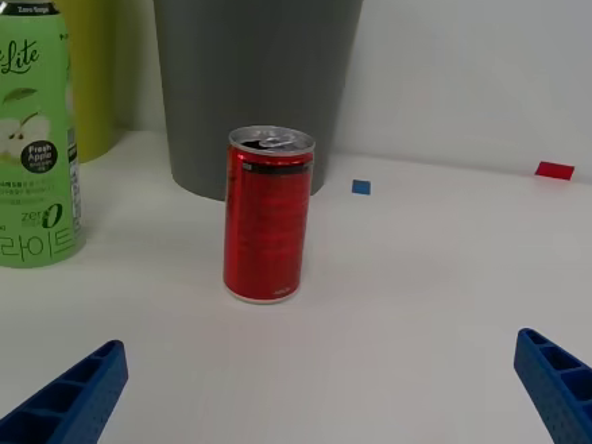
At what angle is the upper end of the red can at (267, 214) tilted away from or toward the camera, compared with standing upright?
away from the camera by 2°
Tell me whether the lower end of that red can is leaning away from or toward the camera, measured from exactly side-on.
away from the camera
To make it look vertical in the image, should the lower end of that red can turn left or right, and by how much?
turn it right by 5°
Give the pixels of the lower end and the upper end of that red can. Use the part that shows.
(259, 302) and (275, 127)
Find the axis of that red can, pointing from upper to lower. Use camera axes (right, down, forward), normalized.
[-0.10, 0.91, 0.41]
